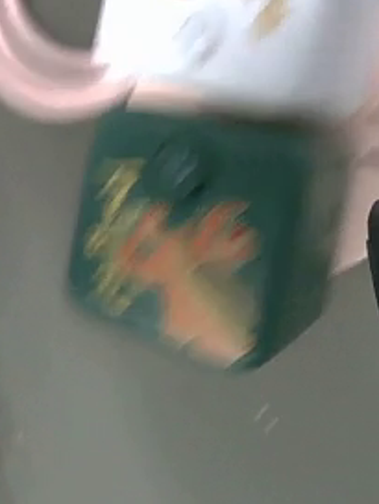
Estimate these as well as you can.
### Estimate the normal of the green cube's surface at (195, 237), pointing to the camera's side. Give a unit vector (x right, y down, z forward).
x=-0.41, y=0.13, z=-0.90

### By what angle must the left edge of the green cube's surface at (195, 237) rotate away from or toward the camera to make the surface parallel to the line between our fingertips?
turn it toward the camera by 26 deg

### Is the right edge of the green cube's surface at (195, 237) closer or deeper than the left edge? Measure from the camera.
closer

